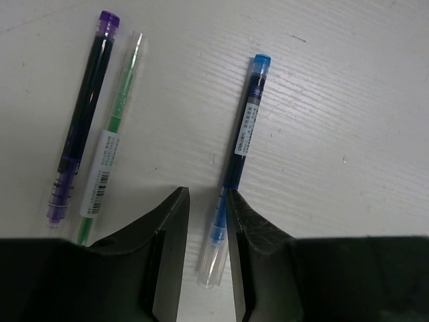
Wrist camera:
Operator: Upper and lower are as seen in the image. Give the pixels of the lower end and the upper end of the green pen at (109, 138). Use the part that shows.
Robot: (81, 245) and (139, 32)
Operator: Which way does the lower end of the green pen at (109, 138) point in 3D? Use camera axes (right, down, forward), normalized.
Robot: (-0.28, 0.96, 0.03)
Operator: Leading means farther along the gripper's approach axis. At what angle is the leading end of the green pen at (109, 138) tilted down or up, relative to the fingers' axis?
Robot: Up by 42°
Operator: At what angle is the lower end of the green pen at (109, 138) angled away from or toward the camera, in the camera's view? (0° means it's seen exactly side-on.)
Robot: Away by 4°
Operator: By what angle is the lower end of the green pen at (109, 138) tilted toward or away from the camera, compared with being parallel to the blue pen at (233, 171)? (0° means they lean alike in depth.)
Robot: Toward by 3°
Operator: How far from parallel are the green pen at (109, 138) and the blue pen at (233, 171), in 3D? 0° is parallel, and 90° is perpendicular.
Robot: 5°
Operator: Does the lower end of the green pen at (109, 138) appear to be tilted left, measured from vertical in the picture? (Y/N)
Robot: Y
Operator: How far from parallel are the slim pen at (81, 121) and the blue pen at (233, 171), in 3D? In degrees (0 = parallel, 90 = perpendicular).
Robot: 5°
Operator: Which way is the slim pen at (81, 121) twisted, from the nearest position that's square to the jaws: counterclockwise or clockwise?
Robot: Clockwise
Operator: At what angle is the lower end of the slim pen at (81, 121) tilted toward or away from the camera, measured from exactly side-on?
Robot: Away by 4°
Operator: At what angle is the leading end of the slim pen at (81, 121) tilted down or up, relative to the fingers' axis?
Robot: Up by 43°
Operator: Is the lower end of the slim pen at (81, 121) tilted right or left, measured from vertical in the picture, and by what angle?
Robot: Left by 15°
